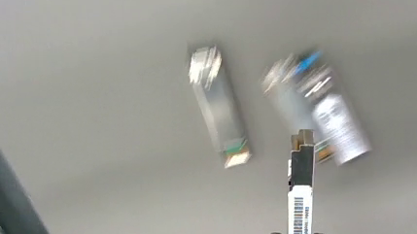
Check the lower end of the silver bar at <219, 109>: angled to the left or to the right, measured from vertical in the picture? To the right
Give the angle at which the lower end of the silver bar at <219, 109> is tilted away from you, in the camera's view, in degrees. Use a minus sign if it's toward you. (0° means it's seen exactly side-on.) 7
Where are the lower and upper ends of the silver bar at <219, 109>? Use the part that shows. <240, 164> and <196, 50>
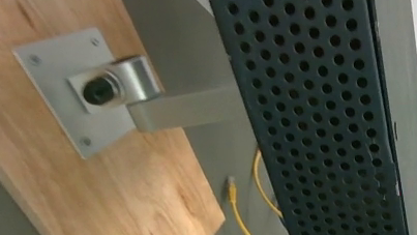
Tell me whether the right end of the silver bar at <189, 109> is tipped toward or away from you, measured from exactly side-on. Toward me
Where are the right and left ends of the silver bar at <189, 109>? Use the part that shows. <243, 100> and <131, 119>
